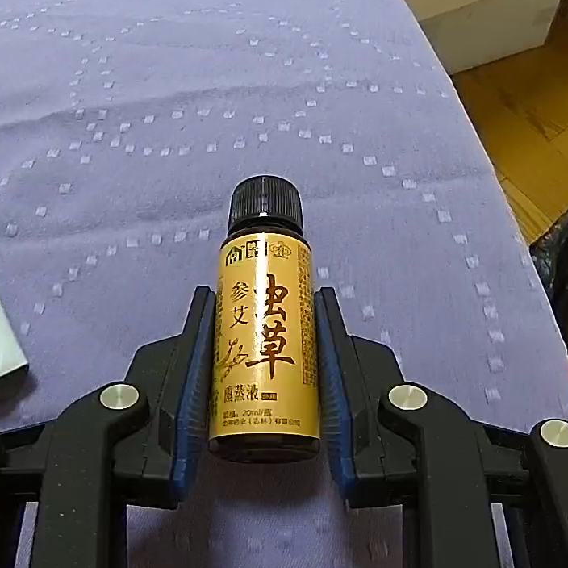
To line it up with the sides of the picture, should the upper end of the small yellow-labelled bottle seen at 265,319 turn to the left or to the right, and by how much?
0°.
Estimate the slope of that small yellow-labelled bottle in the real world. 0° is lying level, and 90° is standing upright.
5°.
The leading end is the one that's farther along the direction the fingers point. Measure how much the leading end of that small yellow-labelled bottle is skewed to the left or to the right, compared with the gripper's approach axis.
0°.
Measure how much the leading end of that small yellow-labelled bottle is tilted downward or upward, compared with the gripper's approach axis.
32° up.
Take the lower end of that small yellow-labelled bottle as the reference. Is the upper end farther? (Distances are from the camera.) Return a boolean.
True
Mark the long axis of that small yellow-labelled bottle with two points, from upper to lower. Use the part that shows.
264,176 and 265,462
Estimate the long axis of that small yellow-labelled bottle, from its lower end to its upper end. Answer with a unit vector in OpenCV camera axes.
[-0.02, -0.85, 0.52]
